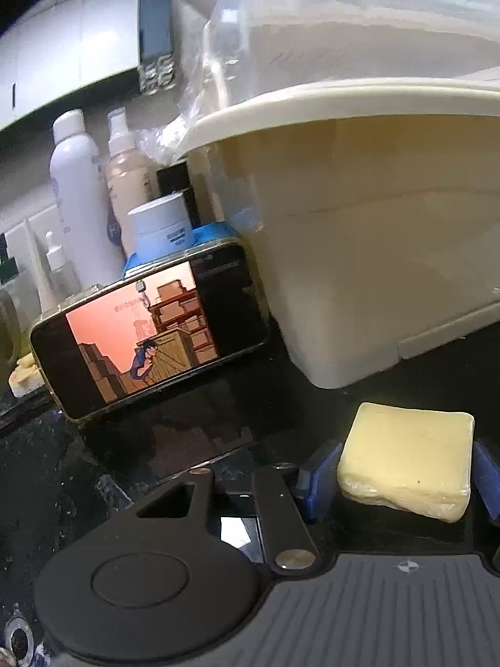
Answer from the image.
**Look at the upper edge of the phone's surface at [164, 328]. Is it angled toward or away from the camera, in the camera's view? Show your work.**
Normal (right, down, forward): x=0.13, y=0.31, z=-0.94
Result: Toward

